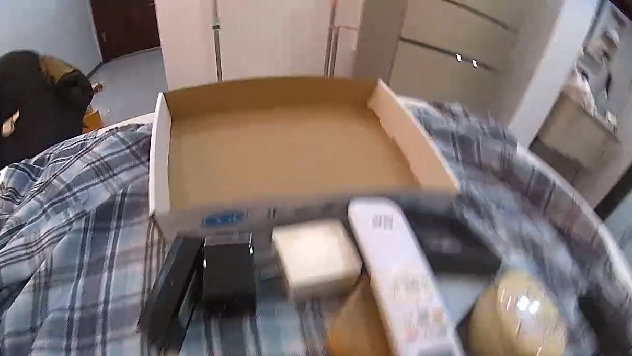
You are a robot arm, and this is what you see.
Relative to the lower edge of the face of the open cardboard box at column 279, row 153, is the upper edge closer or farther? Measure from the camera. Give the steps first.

Normal (right, down, forward): x=0.15, y=-0.72, z=-0.68
Result: Farther

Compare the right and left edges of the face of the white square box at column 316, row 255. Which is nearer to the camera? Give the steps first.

Normal (right, down, forward): x=0.14, y=-0.77, z=-0.62
Result: Left

